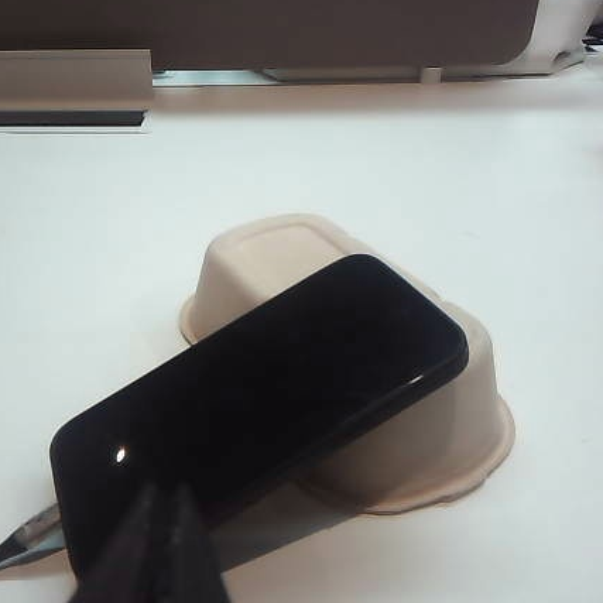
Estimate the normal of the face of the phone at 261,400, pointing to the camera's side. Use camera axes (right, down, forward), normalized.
[-0.23, -0.66, -0.72]

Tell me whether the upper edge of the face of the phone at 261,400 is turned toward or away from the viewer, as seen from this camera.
away

